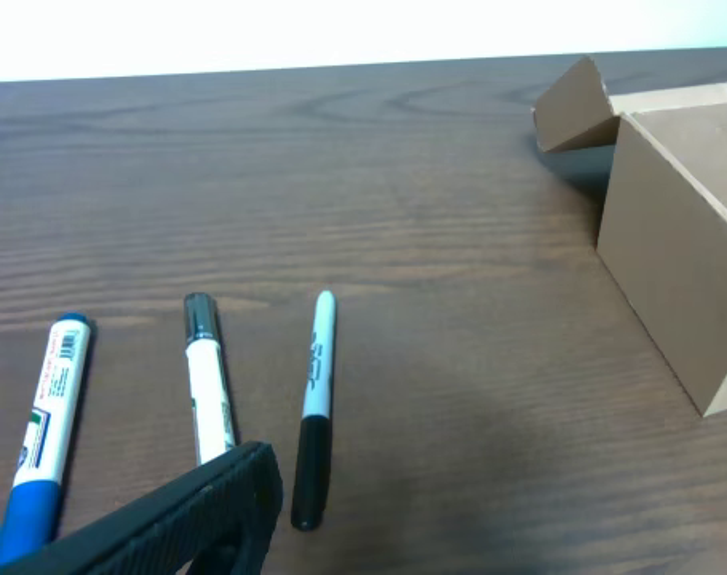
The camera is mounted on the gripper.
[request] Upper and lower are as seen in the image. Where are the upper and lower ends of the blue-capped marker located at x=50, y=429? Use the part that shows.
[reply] x=71, y=313 and x=25, y=560
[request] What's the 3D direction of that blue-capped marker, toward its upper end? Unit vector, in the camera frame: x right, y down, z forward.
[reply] x=-0.22, y=-0.68, z=0.70
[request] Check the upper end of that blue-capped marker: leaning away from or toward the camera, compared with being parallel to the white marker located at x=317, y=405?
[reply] away
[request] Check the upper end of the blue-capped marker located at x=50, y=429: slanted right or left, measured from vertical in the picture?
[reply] right
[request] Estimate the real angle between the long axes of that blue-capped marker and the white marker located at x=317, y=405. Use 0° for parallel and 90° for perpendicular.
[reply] 14°
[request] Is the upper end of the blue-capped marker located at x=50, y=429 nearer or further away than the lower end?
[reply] further away
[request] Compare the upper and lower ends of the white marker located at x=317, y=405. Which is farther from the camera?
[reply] upper
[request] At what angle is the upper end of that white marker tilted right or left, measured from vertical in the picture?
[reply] right by 4°
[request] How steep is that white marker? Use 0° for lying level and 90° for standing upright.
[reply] 4°
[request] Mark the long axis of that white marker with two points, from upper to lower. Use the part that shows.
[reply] x=325, y=291 and x=309, y=529
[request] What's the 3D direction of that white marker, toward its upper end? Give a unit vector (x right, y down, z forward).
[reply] x=0.01, y=-0.74, z=0.67
